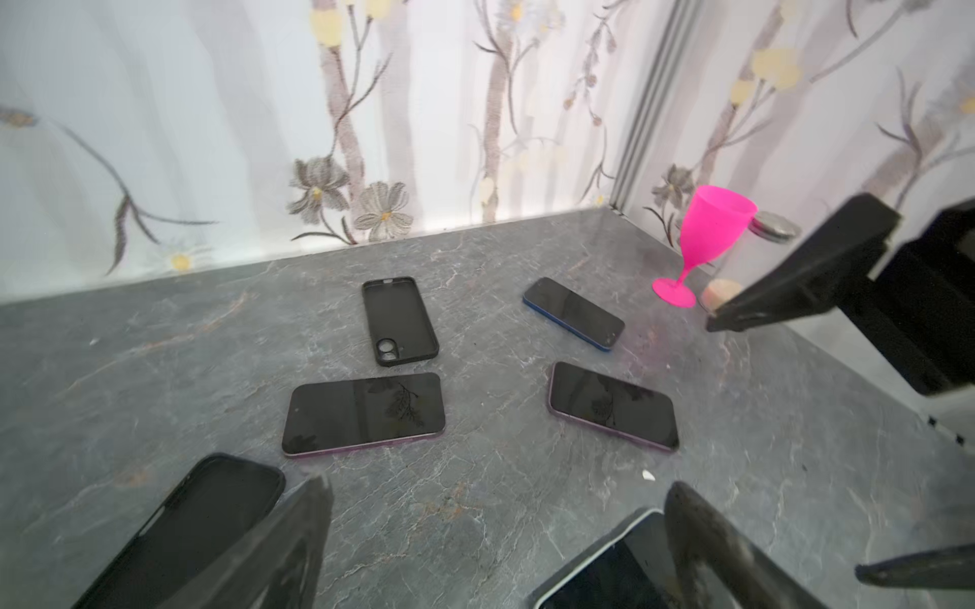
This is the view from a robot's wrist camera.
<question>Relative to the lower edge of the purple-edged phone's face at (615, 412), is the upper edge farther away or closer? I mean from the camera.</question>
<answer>Farther away.</answer>
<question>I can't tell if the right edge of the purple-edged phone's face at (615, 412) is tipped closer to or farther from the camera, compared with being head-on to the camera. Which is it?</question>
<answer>Farther.</answer>
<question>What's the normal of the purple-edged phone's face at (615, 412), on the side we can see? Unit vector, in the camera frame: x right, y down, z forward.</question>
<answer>[0.14, -0.75, -0.65]</answer>
